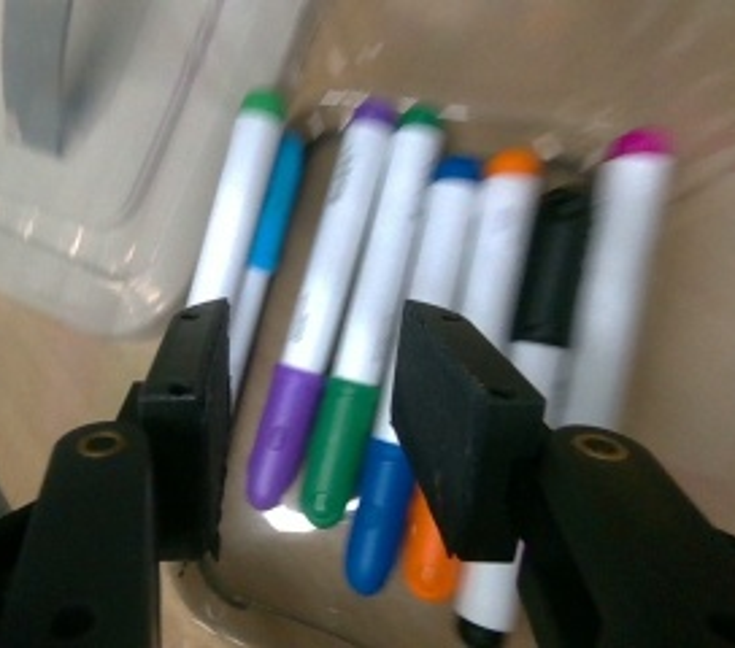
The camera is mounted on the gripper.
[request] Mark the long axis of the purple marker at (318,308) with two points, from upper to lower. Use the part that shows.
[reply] (379,100) and (259,509)
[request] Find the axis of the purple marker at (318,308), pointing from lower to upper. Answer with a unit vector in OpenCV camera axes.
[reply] (0.28, -0.96, 0.03)
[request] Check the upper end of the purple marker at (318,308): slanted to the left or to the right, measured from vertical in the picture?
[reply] right
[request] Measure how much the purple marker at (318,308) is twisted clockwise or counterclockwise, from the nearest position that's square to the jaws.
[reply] 17° CW
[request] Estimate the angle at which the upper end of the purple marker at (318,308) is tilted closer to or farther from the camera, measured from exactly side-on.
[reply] 2° farther
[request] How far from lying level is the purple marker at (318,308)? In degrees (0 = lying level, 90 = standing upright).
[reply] 0°
